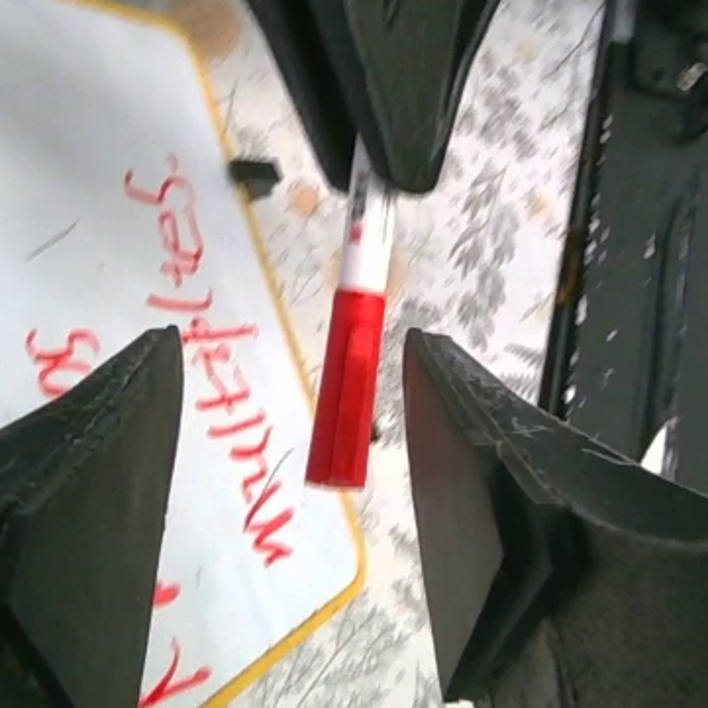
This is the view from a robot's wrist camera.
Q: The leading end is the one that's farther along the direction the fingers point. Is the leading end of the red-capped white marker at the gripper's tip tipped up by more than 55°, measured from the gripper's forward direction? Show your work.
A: Ends: upper (x=380, y=146); lower (x=336, y=487)
Axis, lower to upper (right, down, forward): (0.13, -0.99, 0.03)
Fingers: (-0.03, -0.84, 0.54)
Result: No.
